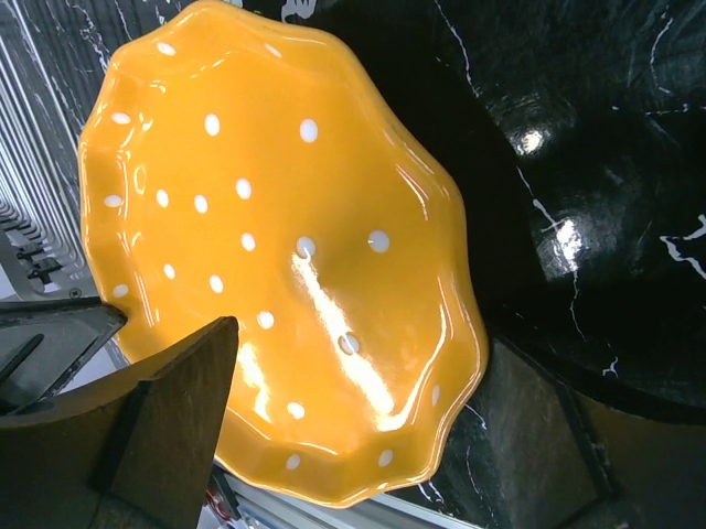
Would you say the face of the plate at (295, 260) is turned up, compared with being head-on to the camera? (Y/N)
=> N
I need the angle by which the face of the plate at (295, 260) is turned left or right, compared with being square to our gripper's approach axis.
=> 37° left
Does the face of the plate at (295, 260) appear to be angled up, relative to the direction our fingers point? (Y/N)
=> Y
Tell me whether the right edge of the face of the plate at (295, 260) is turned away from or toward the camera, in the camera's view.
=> toward the camera
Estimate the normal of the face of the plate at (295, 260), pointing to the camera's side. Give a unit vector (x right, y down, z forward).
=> [-0.56, 0.30, -0.77]
